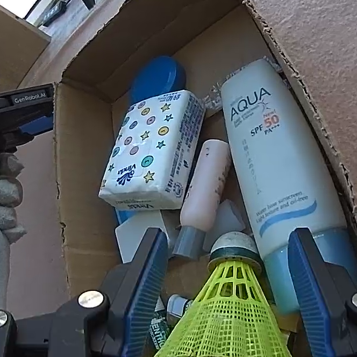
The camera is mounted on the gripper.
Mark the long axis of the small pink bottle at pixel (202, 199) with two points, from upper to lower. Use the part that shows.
(220, 140) and (185, 258)
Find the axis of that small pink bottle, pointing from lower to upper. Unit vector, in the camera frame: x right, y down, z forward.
(0.31, -0.91, 0.29)
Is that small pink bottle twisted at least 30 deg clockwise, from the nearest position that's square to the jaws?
no
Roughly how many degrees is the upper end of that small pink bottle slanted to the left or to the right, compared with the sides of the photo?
17 deg to the right
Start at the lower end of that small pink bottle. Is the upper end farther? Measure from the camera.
yes
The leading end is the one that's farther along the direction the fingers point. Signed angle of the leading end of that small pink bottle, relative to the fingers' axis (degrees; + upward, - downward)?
51
